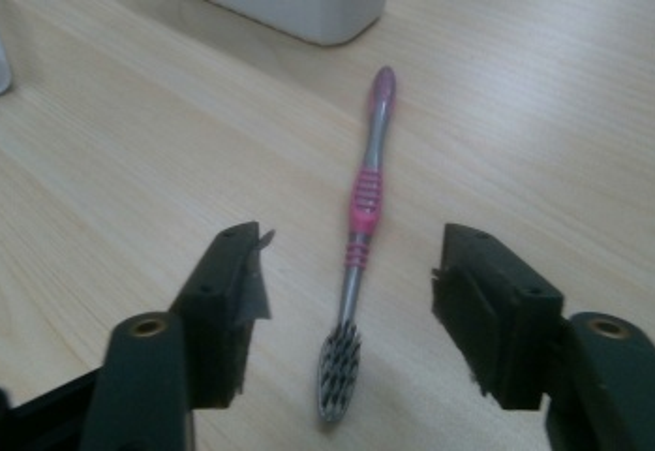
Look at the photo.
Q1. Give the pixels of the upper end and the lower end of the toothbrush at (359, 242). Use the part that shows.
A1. (386, 66) and (330, 422)

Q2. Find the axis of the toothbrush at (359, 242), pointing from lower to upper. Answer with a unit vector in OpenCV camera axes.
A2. (0.18, -0.83, 0.52)

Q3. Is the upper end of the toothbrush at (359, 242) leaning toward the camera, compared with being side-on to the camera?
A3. No.

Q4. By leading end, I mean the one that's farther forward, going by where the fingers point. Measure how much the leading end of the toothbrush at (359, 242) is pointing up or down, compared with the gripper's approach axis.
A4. 40° up.

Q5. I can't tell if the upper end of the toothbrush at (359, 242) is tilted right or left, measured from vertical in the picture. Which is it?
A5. Right.

